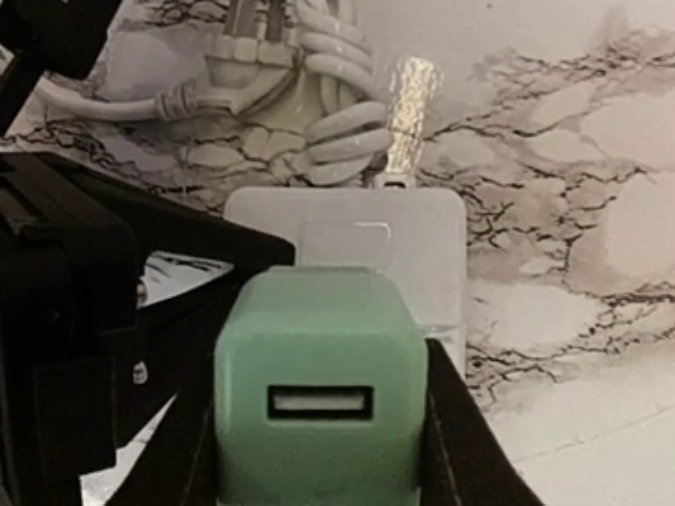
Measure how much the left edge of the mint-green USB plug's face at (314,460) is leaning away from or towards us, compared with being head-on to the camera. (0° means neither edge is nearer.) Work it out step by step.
Normal (right, down, forward): [0.07, 0.19, -0.98]
Result: 2 degrees towards.
